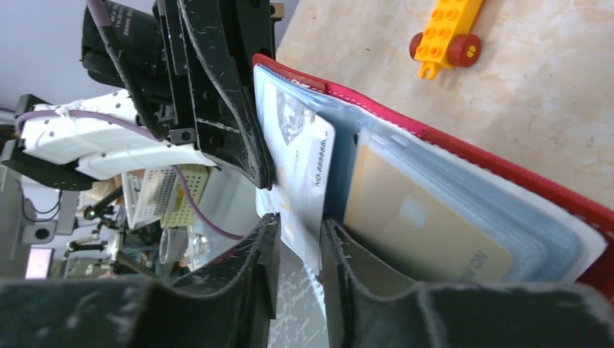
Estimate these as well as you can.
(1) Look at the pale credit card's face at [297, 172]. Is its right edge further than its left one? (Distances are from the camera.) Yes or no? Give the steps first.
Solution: Normal (right, down, forward): (-0.82, 0.27, -0.51)
Result: No
